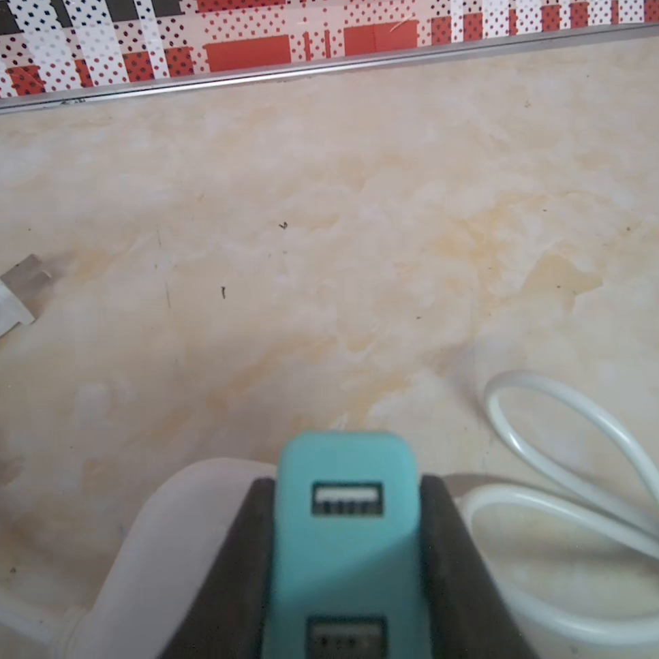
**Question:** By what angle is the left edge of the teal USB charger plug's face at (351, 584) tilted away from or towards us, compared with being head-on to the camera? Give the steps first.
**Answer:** Normal (right, down, forward): (-0.05, -0.21, -0.98)
Result: 0 deg.

